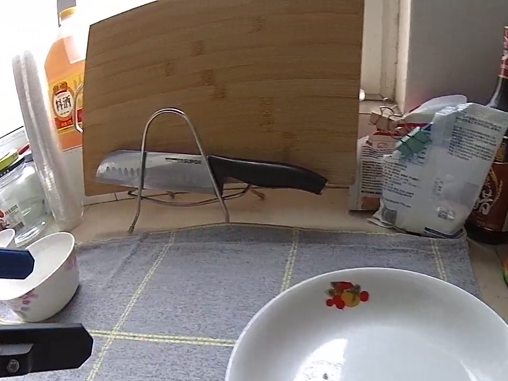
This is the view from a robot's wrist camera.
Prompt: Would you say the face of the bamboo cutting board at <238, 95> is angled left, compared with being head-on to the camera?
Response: Yes

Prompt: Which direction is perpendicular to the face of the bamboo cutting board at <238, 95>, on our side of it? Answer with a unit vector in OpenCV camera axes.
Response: x=-0.27, y=0.11, z=-0.96

